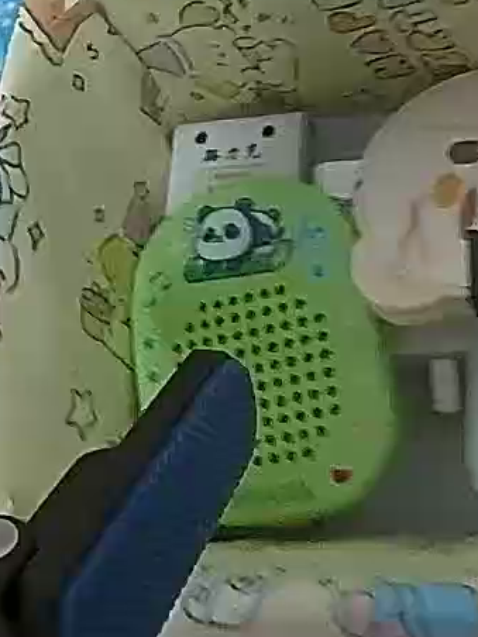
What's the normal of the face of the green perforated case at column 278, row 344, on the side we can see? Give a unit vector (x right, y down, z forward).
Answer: (-0.43, -0.17, -0.88)
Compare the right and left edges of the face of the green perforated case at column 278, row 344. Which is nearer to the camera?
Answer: right
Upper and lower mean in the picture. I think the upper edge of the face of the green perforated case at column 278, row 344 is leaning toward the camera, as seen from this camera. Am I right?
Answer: no
